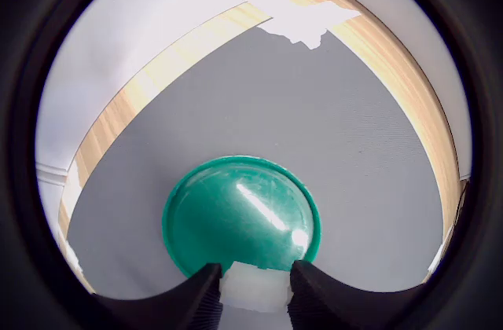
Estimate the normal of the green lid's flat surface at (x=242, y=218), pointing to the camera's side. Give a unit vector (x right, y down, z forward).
x=0.02, y=-0.11, z=-0.99
